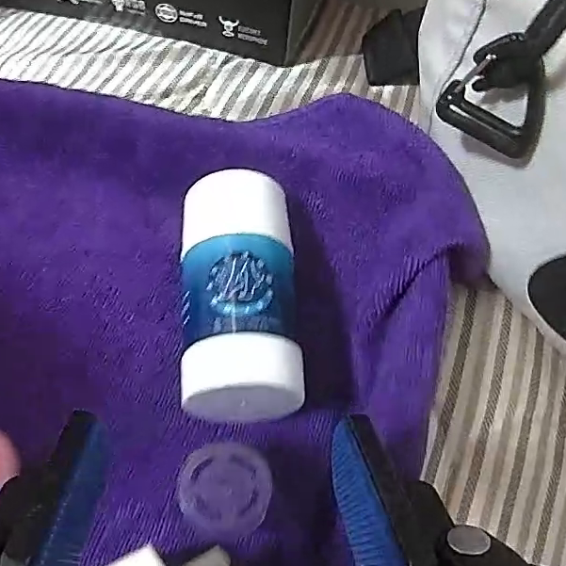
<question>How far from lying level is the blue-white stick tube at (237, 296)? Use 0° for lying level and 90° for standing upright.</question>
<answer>3 degrees.</answer>
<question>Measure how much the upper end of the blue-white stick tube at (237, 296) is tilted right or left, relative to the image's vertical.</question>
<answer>Left by 1 degree.</answer>
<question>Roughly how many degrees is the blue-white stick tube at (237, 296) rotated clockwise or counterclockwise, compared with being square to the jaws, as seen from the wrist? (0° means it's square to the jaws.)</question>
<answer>0 degrees.</answer>
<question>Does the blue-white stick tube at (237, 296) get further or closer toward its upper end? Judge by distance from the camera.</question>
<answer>Further.</answer>
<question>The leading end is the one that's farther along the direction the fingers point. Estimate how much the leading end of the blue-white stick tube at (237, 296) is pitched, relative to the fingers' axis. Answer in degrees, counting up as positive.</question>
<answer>46</answer>
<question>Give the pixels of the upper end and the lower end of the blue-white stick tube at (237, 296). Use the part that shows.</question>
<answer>(235, 169) and (238, 422)</answer>
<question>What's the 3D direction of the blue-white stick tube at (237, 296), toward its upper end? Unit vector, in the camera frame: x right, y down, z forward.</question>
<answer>[-0.05, -0.87, 0.48]</answer>
